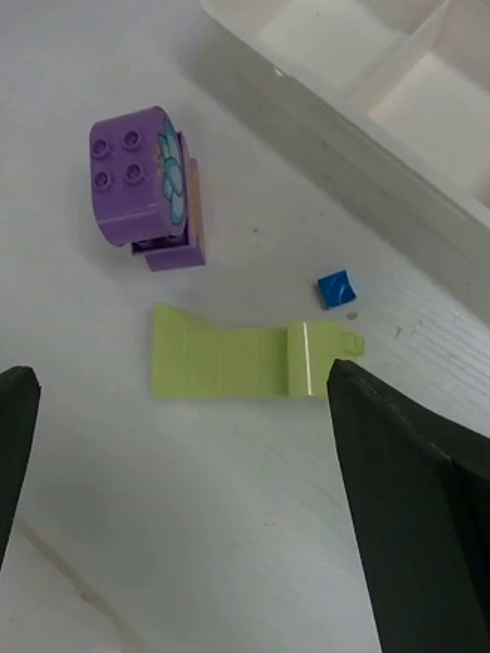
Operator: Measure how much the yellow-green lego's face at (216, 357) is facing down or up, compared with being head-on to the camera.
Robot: 6 deg up
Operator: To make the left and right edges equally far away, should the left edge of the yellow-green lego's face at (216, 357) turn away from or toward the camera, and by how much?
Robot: turn it 24 deg toward the camera
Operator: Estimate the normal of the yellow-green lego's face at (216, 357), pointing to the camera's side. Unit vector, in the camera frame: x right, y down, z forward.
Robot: x=-0.36, y=-0.14, z=-0.92
